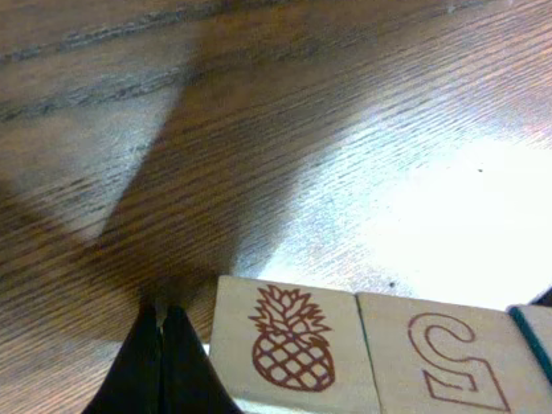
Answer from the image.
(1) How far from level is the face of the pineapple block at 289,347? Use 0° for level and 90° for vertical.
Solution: 87 degrees
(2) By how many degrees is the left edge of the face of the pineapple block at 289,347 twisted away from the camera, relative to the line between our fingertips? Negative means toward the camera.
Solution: 2
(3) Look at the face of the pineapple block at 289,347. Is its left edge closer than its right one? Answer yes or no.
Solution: Yes
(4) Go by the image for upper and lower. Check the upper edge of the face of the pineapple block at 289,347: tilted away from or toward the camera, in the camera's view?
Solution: Away
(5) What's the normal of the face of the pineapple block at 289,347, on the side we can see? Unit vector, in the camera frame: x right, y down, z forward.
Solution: x=0.13, y=-0.76, z=-0.63
